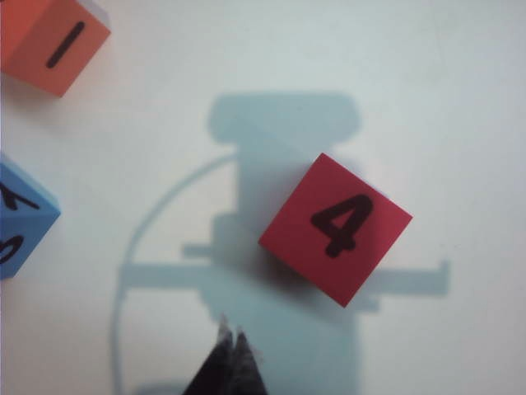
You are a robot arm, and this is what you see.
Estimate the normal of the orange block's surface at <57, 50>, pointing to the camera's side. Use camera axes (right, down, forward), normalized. (0.79, 0.61, -0.06)
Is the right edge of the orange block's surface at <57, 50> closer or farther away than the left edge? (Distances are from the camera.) farther away
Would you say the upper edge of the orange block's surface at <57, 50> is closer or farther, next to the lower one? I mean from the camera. closer
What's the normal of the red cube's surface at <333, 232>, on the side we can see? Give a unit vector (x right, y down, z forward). (-0.09, -0.01, -1.00)
